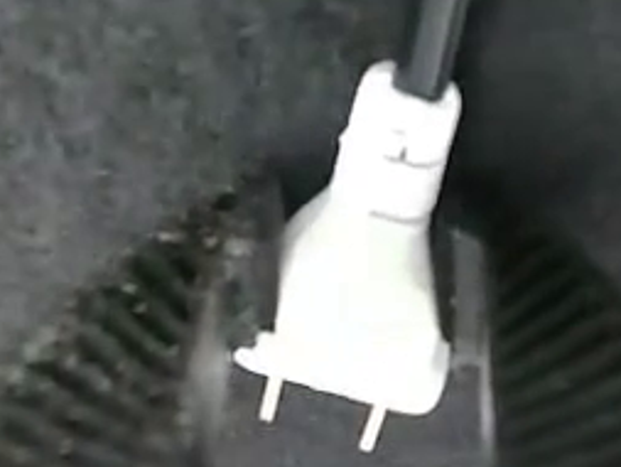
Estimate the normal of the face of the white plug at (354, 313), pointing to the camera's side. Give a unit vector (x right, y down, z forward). x=-0.30, y=0.38, z=-0.87
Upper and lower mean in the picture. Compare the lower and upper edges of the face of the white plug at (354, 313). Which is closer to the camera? the upper edge
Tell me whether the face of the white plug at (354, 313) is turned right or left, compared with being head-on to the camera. left
